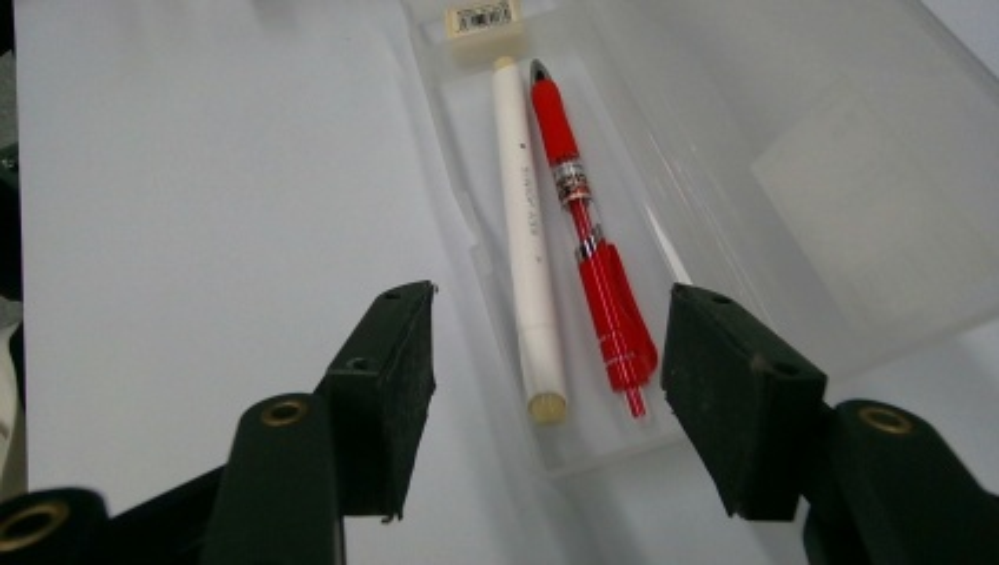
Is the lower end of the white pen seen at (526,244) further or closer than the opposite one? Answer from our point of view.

closer

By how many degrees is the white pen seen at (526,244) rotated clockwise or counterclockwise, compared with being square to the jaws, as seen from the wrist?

7 deg counterclockwise

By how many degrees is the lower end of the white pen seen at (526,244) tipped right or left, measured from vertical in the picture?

7 deg right

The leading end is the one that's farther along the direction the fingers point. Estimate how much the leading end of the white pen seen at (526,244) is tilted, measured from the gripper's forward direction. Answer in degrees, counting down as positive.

-48

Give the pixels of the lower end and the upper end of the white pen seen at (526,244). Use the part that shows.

(548,423) and (503,57)

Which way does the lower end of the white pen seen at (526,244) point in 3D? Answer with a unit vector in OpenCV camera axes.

x=0.08, y=0.91, z=-0.41

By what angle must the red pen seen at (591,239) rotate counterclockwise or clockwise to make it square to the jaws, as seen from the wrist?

turn it 16 deg clockwise

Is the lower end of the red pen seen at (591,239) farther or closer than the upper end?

closer

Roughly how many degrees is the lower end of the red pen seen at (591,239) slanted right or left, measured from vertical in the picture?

18 deg right

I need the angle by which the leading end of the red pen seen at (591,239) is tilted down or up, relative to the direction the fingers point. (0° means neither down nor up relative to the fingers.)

47 deg up

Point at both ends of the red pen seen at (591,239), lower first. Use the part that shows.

(647,415) and (533,60)

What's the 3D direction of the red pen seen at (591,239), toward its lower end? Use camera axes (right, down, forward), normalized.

x=0.20, y=0.89, z=-0.41

